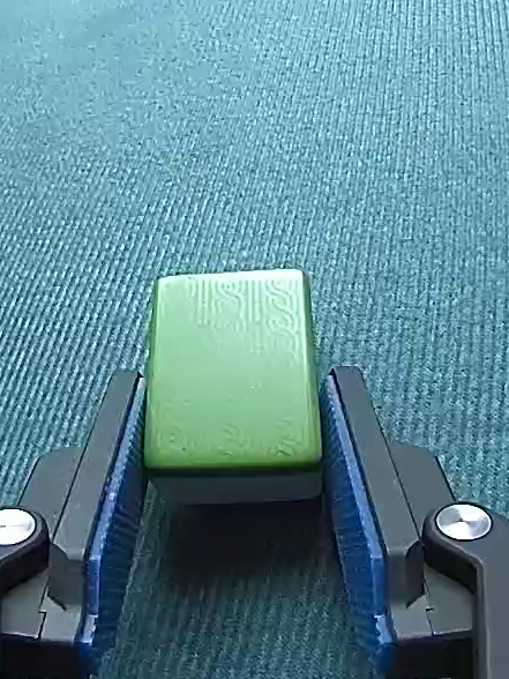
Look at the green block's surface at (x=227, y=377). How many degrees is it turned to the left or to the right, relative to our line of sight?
7° to the left

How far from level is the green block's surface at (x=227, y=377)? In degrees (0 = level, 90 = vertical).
10°

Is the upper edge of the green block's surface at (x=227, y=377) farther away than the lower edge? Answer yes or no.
yes

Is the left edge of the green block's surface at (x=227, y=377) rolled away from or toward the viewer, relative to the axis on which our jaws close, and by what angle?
6° away from the viewer

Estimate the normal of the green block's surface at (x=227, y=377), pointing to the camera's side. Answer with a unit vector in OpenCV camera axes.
x=-0.08, y=-0.49, z=-0.87

